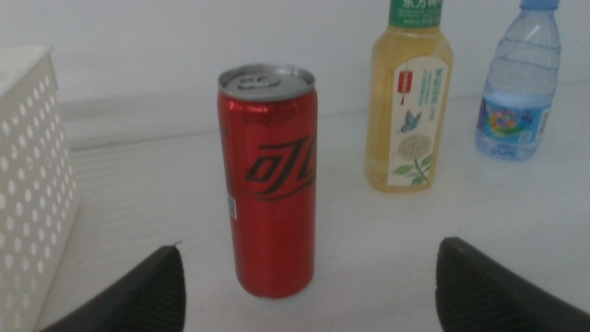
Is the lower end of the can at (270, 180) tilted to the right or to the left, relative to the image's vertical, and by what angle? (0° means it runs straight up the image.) 3° right
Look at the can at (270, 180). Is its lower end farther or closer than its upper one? farther
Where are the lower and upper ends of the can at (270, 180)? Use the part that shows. (276, 298) and (264, 63)
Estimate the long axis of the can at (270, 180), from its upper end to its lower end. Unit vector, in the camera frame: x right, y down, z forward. (0.01, 0.84, 0.54)
